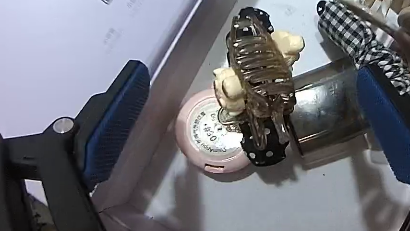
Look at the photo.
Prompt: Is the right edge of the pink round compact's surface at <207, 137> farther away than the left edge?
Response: no

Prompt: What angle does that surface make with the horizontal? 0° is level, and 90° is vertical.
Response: 2 deg

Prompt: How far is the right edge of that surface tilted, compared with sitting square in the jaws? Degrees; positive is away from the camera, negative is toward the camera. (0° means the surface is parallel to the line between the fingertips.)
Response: -2

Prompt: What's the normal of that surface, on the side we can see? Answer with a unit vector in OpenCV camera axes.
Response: x=-0.16, y=-0.08, z=-0.98

